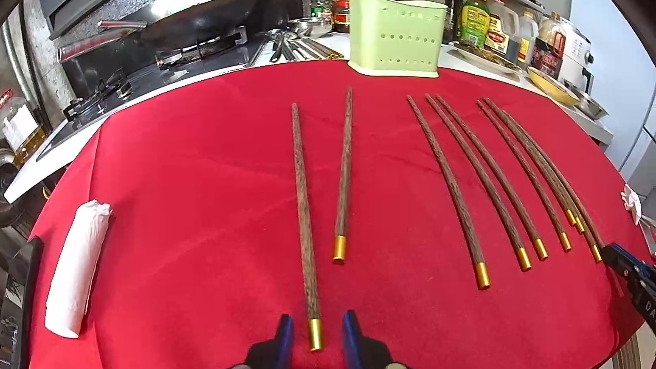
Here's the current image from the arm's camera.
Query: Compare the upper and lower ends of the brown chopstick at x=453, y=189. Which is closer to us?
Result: lower
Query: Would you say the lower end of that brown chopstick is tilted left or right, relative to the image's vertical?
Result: right
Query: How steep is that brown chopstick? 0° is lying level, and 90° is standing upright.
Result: 1 degree
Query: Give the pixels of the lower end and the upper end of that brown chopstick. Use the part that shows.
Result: x=485, y=289 and x=407, y=95
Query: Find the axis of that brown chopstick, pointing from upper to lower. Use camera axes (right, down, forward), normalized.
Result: (-0.02, 0.68, -0.74)
